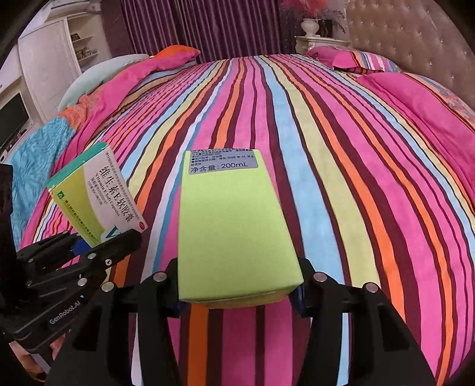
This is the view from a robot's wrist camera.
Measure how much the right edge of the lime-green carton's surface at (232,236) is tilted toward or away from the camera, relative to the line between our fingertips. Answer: toward the camera by 1°
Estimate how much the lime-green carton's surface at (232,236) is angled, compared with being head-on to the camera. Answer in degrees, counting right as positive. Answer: -4
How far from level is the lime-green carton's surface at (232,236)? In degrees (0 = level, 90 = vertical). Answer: 7°
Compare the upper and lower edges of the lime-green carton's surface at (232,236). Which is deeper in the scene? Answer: the upper edge
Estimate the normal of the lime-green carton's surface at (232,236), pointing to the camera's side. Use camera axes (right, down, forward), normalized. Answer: x=-0.03, y=-0.62, z=-0.78
